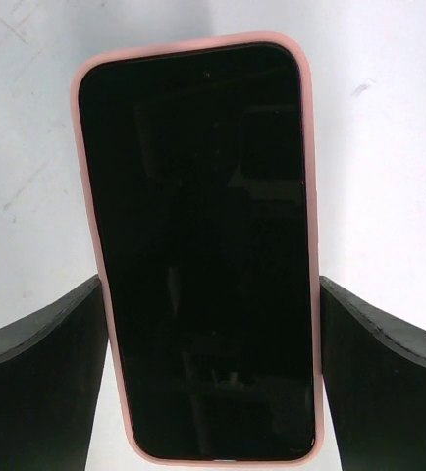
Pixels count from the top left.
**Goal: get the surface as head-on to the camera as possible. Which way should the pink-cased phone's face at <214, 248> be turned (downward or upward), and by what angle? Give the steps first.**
Normal (right, down, forward): (-0.07, 0.17, -0.98)
Result: turn it upward by 12°

